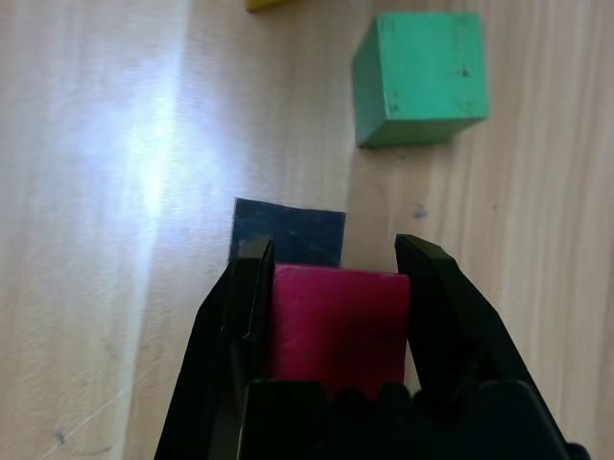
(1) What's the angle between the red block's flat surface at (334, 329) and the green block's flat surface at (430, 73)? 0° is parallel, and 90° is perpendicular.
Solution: 6°
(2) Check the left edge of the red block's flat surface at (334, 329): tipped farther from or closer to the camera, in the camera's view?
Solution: closer to the camera
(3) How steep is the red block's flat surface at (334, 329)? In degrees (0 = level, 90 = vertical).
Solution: 6°
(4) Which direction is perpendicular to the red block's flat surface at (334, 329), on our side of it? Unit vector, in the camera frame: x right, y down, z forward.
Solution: x=0.11, y=-0.11, z=-0.99
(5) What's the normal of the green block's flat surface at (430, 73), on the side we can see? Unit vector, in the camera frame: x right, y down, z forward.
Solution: x=0.12, y=0.00, z=-0.99
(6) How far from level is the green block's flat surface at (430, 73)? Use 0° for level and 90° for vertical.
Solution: 2°
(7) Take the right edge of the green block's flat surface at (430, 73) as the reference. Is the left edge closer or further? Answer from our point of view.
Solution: closer
